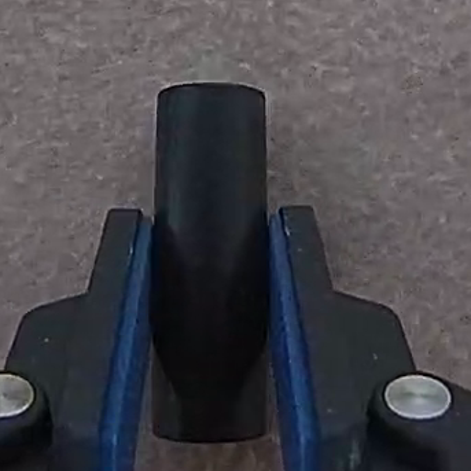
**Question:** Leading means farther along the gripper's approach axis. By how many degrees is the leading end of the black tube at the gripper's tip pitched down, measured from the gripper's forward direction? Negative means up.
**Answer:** -58

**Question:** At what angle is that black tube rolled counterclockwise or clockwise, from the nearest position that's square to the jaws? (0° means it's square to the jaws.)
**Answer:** 0°

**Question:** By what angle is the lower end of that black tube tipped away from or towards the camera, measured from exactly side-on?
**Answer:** 1° towards the camera

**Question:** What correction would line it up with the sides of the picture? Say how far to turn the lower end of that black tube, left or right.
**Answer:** 0°

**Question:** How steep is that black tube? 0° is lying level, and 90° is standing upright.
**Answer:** 1°

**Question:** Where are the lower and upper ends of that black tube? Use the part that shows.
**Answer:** (x=211, y=444) and (x=210, y=81)

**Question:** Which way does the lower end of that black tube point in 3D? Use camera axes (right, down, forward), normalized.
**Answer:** [0.01, 1.00, -0.04]

